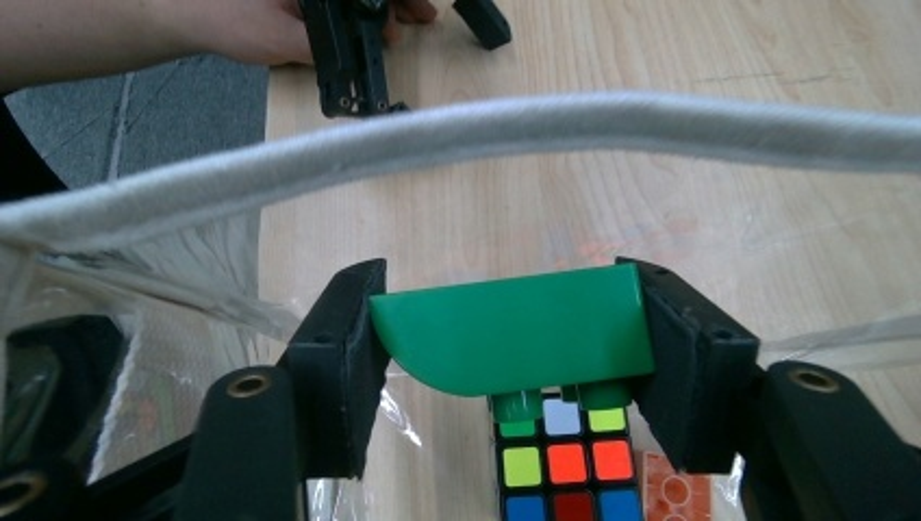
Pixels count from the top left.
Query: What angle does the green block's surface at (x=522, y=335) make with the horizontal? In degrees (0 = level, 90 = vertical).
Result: 15 degrees
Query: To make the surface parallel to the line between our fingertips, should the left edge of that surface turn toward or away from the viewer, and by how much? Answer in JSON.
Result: {"turn": "toward", "degrees": 1}
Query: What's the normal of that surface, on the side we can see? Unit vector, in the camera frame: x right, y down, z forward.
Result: x=-0.01, y=-0.07, z=-1.00
